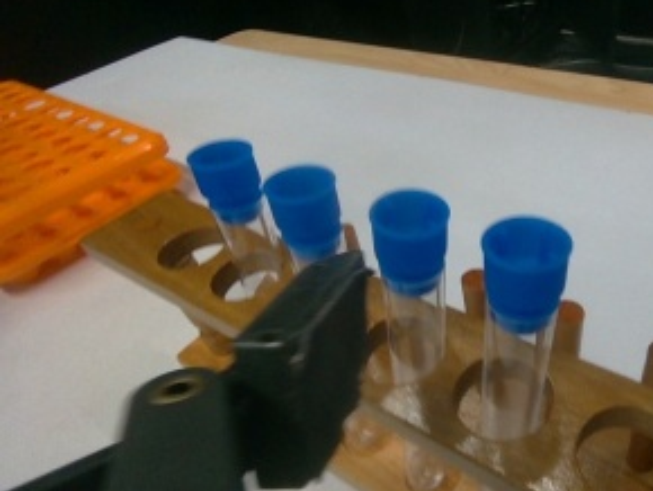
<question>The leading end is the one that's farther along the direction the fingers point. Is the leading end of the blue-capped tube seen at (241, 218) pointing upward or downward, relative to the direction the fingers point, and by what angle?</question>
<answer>Down by 67 degrees</answer>
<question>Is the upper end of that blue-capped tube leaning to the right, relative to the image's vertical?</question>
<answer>No</answer>
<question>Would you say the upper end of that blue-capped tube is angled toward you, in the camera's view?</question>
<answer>Yes</answer>
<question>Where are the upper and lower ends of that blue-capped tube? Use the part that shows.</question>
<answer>(208, 143) and (272, 289)</answer>
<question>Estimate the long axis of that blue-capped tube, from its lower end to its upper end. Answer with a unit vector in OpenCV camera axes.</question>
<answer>(-0.23, -0.77, -0.60)</answer>
